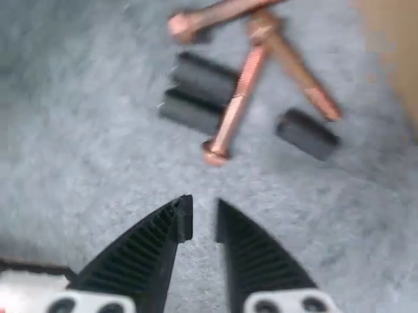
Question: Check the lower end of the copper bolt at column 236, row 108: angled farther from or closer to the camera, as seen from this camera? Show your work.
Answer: Ends: lower column 212, row 165; upper column 262, row 45
Axis, upper to lower (right, down, forward): (-0.35, 0.87, 0.36)
Result: farther

